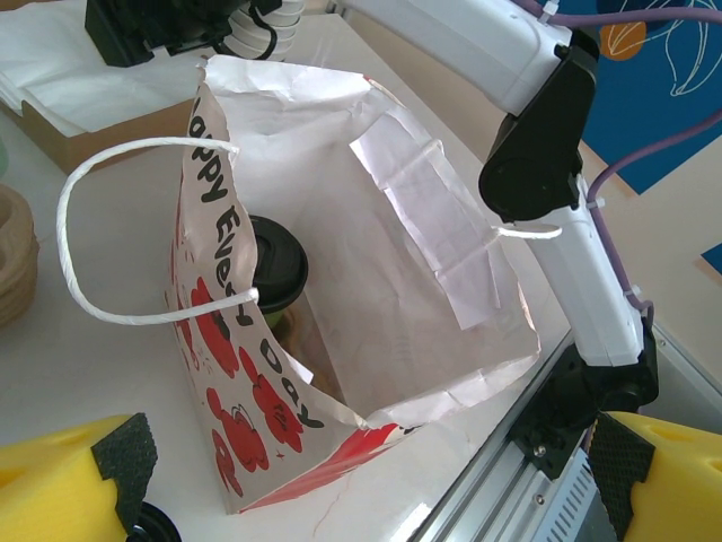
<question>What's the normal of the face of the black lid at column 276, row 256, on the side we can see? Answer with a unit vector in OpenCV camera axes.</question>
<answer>[0.39, -0.55, -0.74]</answer>
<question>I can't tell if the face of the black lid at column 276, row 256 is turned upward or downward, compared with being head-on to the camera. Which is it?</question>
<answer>Up.</answer>
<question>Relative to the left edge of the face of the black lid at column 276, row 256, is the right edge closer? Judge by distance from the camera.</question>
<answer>Nope.</answer>
